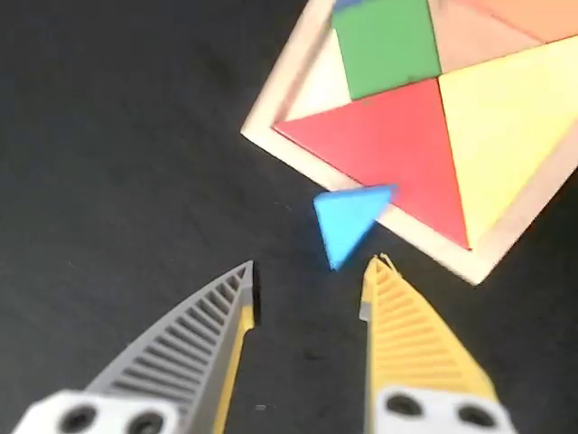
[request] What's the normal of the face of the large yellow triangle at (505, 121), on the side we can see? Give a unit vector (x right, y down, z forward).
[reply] (-0.28, 0.17, -0.95)
